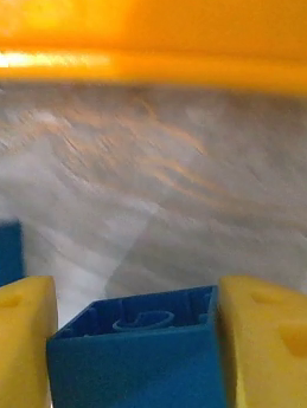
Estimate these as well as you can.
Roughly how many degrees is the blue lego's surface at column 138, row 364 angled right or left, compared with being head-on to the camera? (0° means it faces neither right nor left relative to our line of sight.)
left by 10°
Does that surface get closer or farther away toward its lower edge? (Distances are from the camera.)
farther away
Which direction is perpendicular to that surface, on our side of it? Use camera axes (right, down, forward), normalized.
[-0.12, 0.13, -0.98]
